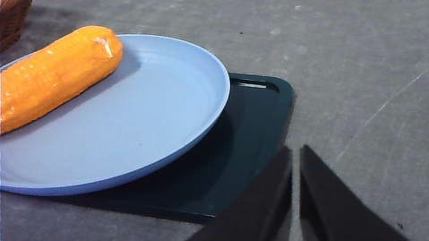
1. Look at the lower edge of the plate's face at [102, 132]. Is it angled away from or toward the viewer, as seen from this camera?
toward the viewer
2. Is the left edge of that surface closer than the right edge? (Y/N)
N
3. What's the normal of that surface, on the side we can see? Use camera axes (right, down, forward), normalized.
(-0.07, -0.77, -0.63)
